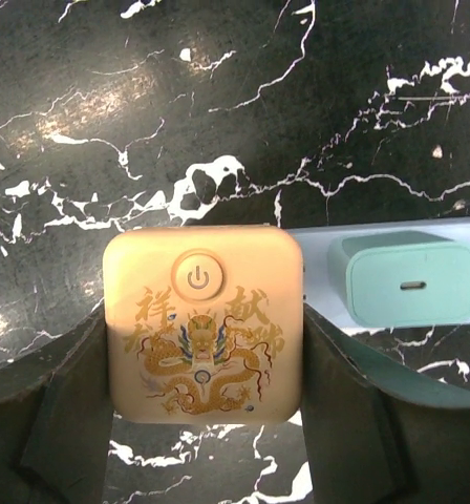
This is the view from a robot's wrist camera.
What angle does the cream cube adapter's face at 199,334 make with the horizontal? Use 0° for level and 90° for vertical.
7°
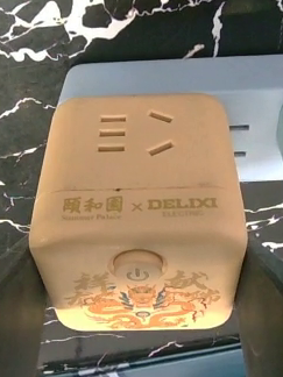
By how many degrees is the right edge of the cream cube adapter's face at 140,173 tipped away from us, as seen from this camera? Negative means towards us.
-4
